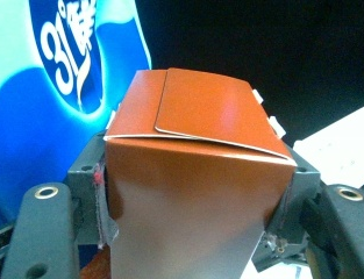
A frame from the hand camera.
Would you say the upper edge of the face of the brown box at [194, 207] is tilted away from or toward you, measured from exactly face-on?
Toward
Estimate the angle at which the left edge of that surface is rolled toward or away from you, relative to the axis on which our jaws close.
2 degrees away
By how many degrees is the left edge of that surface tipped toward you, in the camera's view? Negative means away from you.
6
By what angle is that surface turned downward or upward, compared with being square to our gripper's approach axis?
13 degrees down
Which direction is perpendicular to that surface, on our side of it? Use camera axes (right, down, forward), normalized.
x=0.04, y=0.51, z=-0.86
